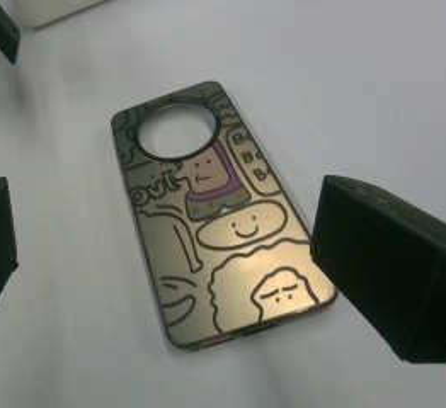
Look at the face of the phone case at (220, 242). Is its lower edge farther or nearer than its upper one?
nearer
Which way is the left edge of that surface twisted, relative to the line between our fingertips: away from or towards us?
away
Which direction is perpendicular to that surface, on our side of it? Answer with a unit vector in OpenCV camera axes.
(-0.05, -0.53, -0.85)
